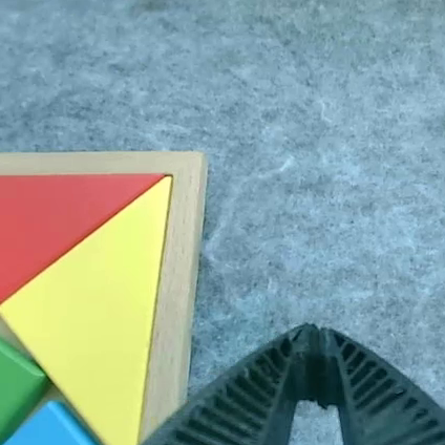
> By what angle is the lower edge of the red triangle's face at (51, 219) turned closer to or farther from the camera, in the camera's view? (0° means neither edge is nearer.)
closer by 29°
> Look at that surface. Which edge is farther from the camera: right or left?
left
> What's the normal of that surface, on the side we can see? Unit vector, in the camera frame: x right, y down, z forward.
[-0.19, -0.43, -0.88]
